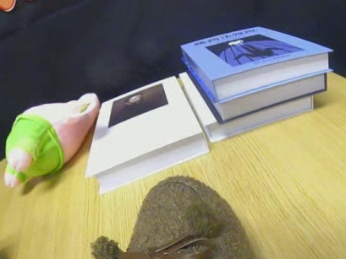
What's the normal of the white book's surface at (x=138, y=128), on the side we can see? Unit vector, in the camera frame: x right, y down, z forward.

(-0.34, -0.80, -0.49)

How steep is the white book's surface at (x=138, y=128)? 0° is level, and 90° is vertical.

2°

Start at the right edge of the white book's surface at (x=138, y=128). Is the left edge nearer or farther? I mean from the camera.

farther

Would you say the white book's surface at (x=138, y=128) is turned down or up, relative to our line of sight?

up

